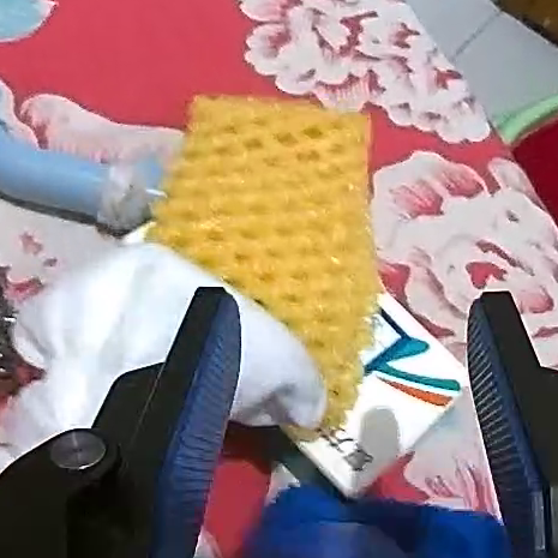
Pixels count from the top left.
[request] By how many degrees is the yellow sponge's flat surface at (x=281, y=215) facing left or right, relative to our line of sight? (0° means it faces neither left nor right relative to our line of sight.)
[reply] 14 degrees right
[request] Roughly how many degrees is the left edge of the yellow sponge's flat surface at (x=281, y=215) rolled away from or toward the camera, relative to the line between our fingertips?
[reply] 15 degrees toward
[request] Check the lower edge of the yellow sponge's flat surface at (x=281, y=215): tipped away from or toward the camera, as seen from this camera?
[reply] Toward
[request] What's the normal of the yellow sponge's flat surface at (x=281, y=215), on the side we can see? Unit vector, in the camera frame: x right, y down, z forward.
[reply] (0.19, -0.54, -0.82)
